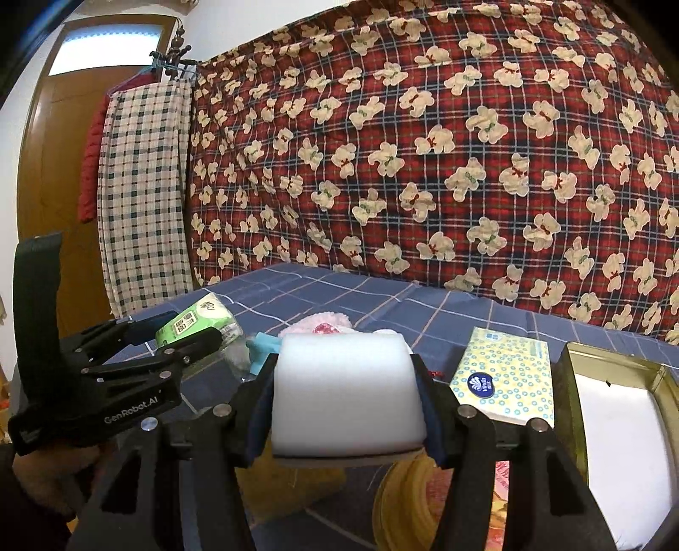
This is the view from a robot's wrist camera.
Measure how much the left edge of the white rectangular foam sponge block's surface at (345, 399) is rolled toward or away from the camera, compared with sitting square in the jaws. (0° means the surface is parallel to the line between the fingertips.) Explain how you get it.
Normal (right, down, forward): [0.04, -0.83, -0.55]
Line between the fingertips: [1.00, 0.00, -0.01]
Result: toward the camera by 2 degrees
